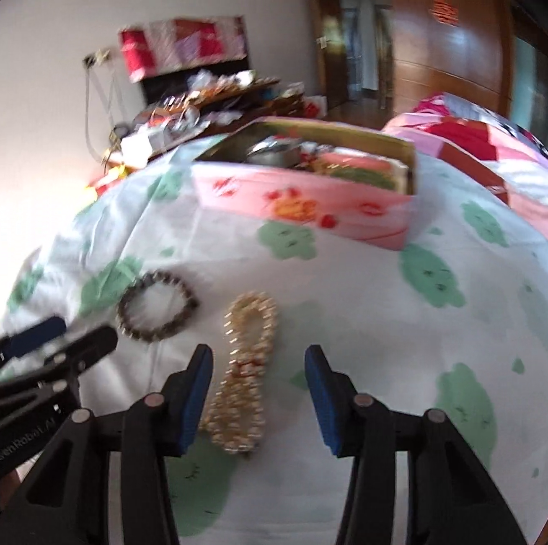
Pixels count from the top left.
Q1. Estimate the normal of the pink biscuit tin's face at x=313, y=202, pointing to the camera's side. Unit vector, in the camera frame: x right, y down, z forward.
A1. x=-0.42, y=0.66, z=-0.62

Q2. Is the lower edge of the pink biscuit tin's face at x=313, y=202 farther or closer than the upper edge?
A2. farther

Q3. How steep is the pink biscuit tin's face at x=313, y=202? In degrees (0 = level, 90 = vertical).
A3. 87°

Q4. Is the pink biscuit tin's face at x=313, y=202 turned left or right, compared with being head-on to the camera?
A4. left

